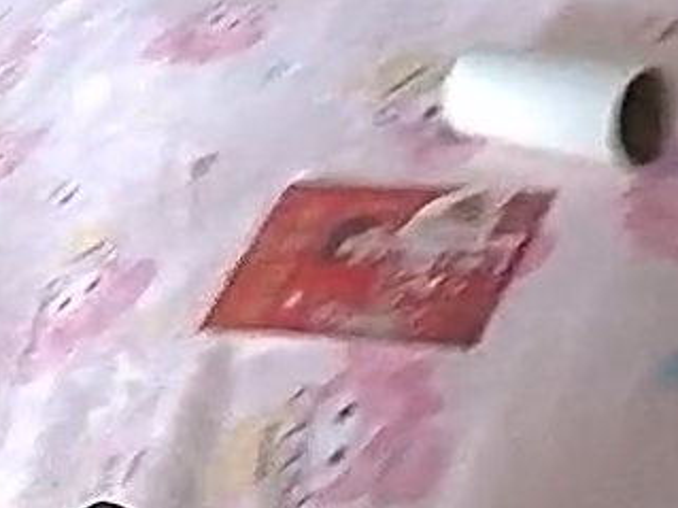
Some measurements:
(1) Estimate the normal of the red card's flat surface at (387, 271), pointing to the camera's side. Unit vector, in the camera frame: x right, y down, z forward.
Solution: [-0.39, -0.72, -0.57]
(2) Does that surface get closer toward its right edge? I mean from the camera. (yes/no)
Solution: yes
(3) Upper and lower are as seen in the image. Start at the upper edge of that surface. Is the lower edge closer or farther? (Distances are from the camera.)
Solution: closer
